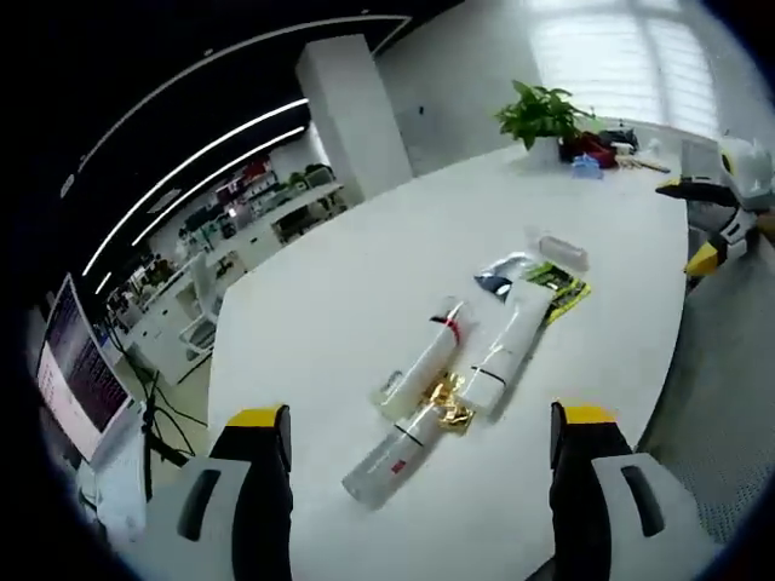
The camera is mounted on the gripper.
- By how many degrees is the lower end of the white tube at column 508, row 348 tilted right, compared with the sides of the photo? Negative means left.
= -29
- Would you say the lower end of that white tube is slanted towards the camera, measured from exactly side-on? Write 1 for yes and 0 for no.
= 1
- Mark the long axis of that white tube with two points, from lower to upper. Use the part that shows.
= column 472, row 409 and column 540, row 285
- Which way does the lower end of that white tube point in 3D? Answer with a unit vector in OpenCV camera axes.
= (-0.65, 0.59, -0.47)
